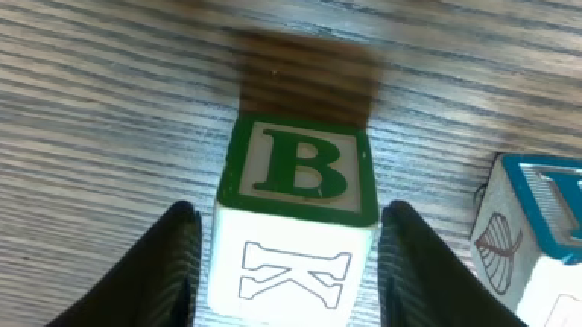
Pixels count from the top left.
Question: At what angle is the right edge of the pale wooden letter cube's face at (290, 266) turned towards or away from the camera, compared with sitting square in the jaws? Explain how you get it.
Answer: Normal (right, down, forward): x=-0.04, y=0.54, z=-0.84
Line between the fingertips: x=1.00, y=0.01, z=0.02
Result: 3 deg towards the camera.

